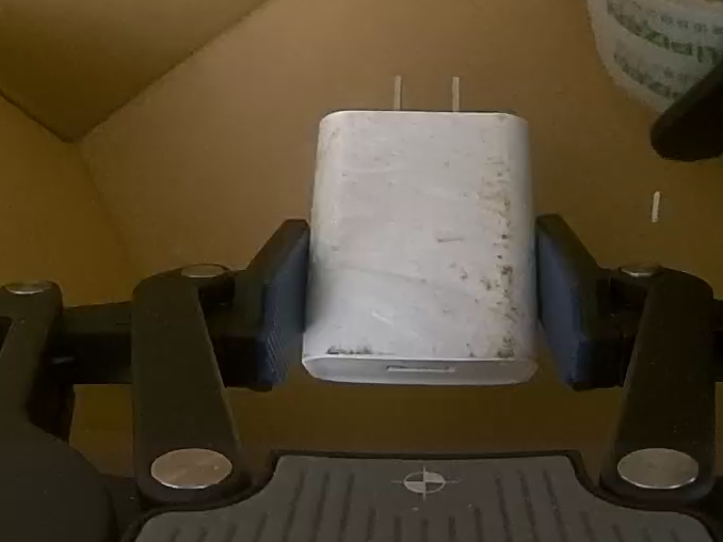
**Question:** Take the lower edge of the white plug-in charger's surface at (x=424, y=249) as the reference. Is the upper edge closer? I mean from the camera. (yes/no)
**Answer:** No.

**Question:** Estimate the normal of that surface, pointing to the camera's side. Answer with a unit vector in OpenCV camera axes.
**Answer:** x=-0.10, y=-0.29, z=-0.95

